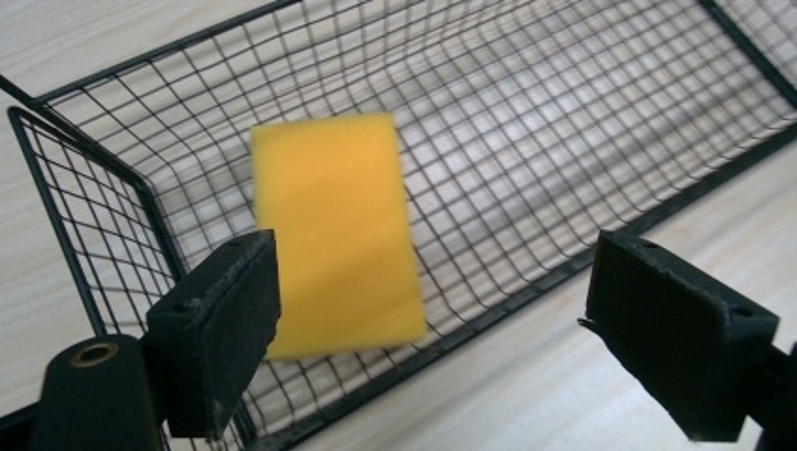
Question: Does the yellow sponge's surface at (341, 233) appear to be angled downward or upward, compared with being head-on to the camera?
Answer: Upward.

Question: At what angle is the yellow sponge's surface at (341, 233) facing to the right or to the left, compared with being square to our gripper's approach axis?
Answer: 2° to the right.

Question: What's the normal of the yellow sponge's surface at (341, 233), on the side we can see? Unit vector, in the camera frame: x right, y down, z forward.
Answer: [0.03, -0.26, -0.97]

